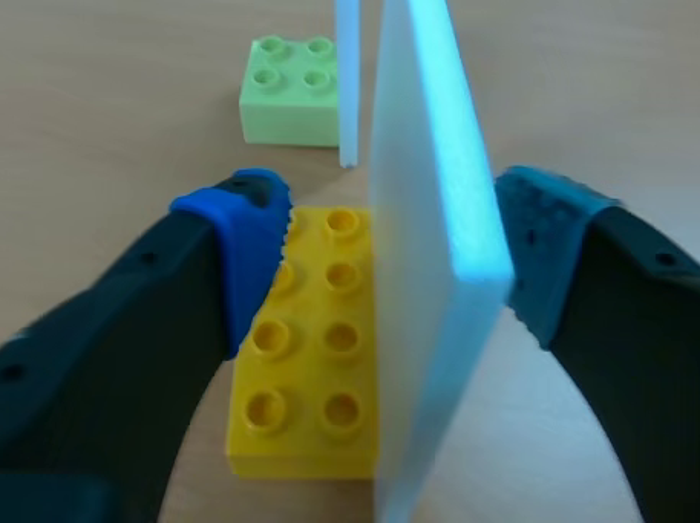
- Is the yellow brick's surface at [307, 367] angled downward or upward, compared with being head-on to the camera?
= up
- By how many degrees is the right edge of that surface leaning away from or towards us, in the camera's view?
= towards by 3 deg
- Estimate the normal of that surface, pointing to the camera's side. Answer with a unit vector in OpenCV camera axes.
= x=0.00, y=-0.53, z=-0.85
